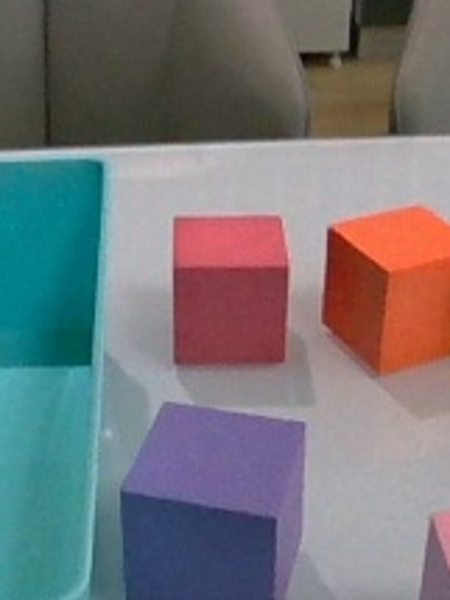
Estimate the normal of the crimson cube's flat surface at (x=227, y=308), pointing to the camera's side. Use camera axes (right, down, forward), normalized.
x=0.05, y=0.54, z=-0.84

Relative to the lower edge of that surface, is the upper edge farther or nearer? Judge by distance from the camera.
nearer

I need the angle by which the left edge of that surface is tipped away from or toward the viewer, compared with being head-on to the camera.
toward by 3°

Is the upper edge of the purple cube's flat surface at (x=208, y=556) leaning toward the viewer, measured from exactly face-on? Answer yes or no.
yes

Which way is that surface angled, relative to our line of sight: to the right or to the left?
left

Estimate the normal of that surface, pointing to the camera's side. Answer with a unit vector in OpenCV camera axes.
x=-0.23, y=0.53, z=-0.82

